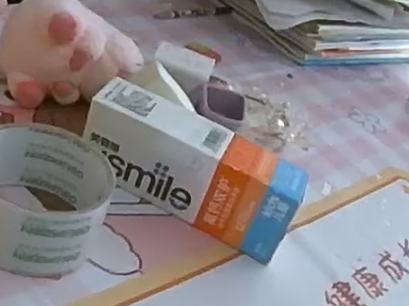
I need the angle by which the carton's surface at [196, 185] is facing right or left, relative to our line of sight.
19 deg left
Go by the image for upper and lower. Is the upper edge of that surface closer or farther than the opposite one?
Closer
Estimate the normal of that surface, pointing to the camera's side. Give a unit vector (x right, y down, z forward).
x=-0.27, y=0.42, z=-0.87
